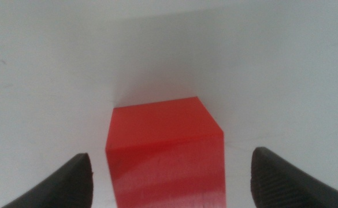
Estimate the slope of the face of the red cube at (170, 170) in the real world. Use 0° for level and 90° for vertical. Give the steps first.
Normal (right, down, forward): [0.13, 0.30, -0.94]
Up: [0.12, 0.32, -0.94]
Result: 1 deg.
